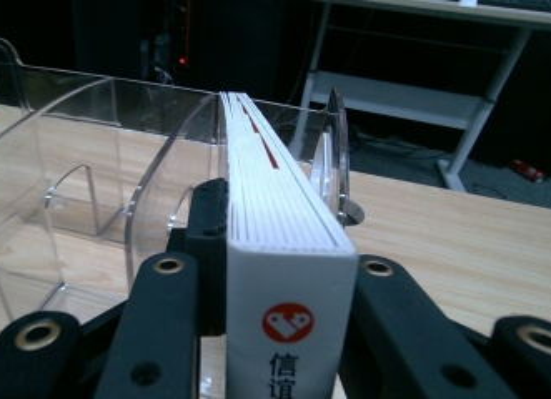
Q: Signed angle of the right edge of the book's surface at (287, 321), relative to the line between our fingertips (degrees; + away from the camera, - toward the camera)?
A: 0
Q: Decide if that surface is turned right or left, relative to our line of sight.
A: right
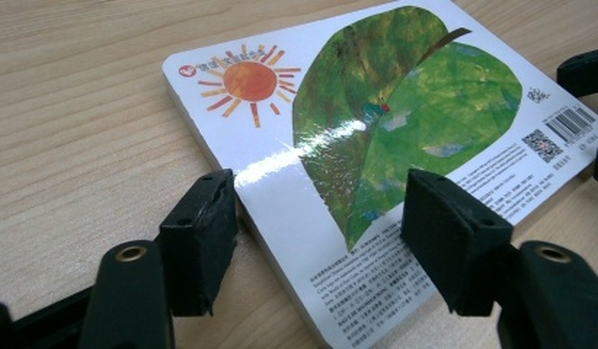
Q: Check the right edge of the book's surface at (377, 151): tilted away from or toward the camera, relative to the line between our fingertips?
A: away
